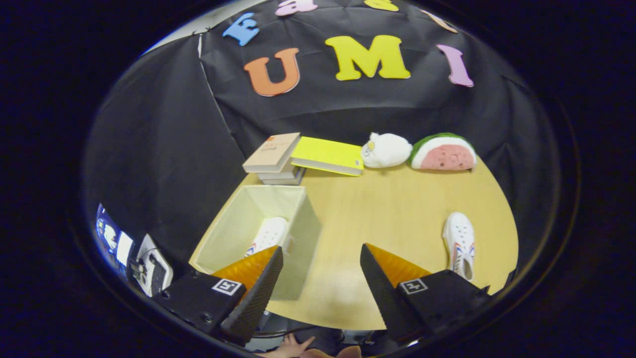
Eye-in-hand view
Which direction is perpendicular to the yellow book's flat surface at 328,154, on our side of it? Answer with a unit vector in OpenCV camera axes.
(0.11, -0.64, -0.76)

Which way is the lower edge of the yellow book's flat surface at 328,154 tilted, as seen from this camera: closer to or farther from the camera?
Closer

